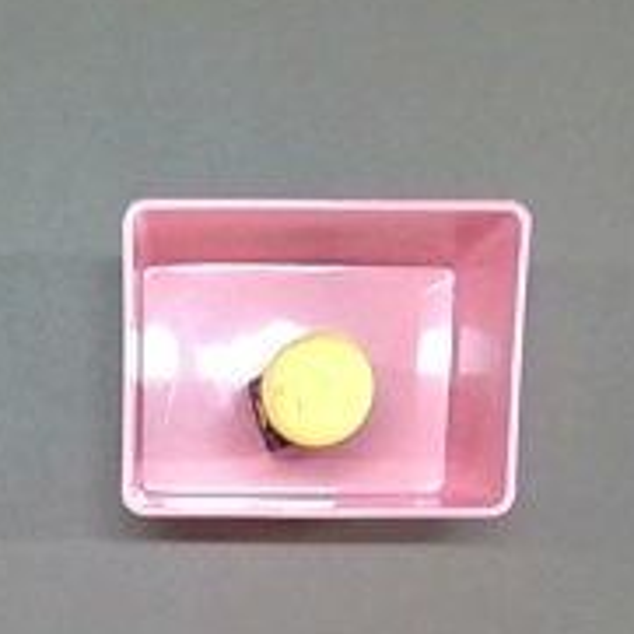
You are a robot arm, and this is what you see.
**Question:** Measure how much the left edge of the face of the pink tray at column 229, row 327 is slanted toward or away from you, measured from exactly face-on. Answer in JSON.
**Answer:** {"direction": "toward", "degrees": 6}

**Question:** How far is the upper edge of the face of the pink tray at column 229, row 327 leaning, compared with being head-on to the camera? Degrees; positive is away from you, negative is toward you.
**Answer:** 8

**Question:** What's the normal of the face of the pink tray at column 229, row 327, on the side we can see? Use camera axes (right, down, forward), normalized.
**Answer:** (0.17, -0.14, -0.98)

